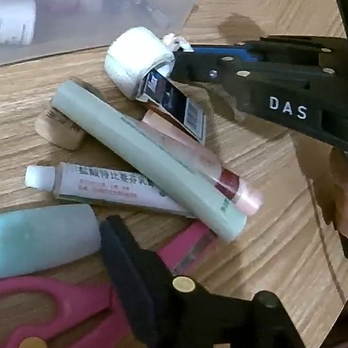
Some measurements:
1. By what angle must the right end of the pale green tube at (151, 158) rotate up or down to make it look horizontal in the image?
turn it up by 38 degrees
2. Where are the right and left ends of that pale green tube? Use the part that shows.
(240, 231) and (57, 89)
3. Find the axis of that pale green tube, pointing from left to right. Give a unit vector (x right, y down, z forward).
(0.79, 0.60, 0.13)
